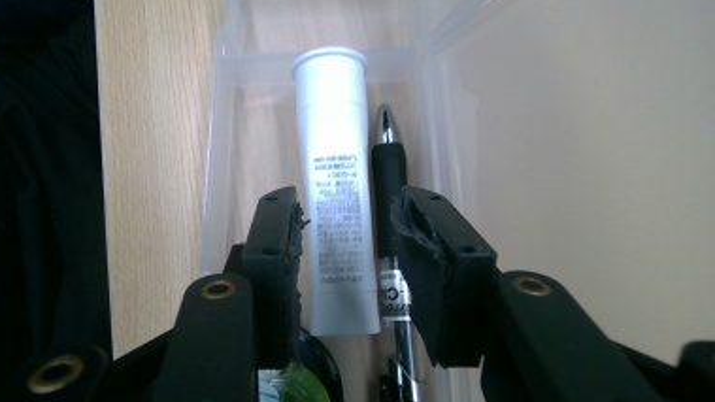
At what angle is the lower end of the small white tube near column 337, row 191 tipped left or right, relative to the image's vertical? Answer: right by 4°
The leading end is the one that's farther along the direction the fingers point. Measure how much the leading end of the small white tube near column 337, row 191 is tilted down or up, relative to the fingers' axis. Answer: up by 63°
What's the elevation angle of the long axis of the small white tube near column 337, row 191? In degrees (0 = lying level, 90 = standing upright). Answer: 6°
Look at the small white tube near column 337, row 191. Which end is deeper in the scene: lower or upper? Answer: the upper end
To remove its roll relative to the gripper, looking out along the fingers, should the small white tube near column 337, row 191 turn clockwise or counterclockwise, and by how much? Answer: turn it clockwise by 4°
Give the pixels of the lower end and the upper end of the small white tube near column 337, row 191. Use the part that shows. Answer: column 348, row 334 and column 327, row 48
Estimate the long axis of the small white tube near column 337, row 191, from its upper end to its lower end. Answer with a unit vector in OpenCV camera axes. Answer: x=0.08, y=0.99, z=-0.12
